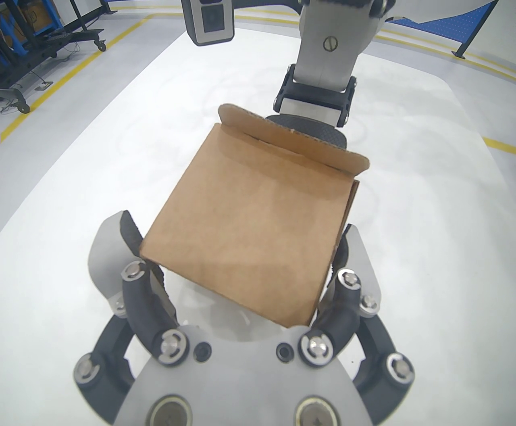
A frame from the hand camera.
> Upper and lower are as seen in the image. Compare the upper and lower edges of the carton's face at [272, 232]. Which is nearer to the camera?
lower
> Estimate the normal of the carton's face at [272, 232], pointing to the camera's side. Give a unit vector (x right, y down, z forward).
(0.16, -0.35, -0.92)
